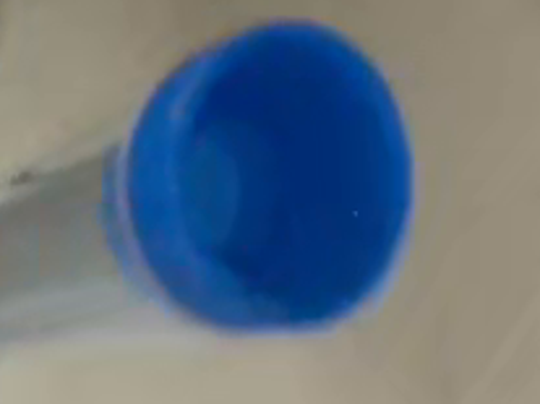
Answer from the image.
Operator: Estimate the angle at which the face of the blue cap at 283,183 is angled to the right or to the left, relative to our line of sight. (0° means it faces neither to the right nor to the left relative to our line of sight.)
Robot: 0°.
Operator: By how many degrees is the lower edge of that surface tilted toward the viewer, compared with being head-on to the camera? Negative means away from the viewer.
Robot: -6
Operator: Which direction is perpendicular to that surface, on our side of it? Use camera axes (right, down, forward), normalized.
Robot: x=-0.01, y=0.10, z=-0.99
